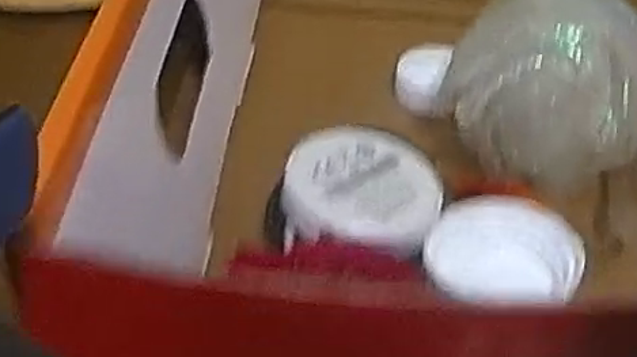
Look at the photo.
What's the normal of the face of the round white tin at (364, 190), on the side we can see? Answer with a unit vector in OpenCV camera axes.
(0.21, -0.71, -0.67)
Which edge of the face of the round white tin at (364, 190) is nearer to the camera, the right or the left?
the left edge
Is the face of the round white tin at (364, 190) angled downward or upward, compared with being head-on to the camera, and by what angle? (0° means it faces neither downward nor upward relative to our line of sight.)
upward by 46°
